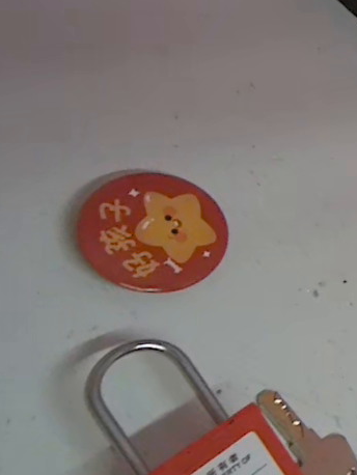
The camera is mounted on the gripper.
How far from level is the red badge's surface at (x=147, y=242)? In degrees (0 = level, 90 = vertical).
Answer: 3°
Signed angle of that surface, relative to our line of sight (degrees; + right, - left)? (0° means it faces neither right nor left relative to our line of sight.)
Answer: 28
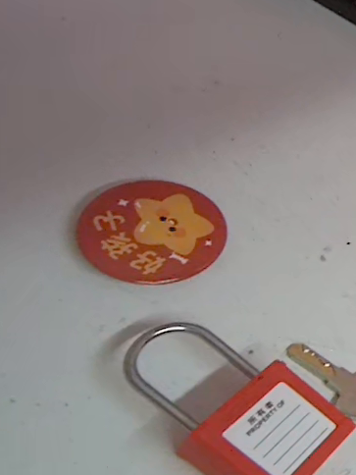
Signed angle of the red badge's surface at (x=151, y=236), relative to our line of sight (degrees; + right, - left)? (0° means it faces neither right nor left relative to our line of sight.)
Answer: 16
